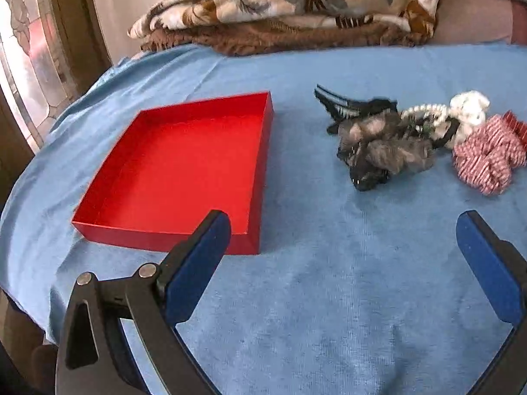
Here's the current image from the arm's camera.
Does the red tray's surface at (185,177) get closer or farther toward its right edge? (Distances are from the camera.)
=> closer
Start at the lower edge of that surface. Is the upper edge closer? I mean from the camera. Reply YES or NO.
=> NO
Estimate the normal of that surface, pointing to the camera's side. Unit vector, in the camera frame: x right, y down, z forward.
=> [-0.23, -0.62, -0.76]
